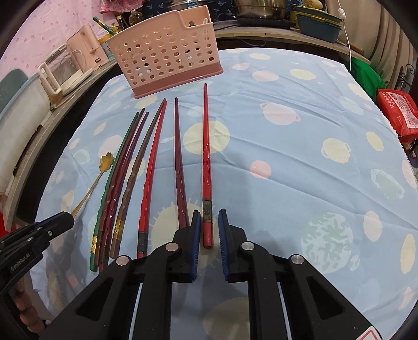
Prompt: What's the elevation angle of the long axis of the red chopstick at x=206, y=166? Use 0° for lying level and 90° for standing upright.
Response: 0 degrees

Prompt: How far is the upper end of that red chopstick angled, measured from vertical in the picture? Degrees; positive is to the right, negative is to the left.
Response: -1

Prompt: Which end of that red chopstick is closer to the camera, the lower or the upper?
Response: lower

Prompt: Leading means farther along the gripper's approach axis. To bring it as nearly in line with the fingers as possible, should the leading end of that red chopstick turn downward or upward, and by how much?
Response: turn it 44 degrees down

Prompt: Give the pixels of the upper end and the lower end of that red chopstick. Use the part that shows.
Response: x=205, y=83 and x=208, y=249

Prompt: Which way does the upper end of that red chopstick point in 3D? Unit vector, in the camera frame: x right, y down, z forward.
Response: x=-0.02, y=-0.83, z=0.55

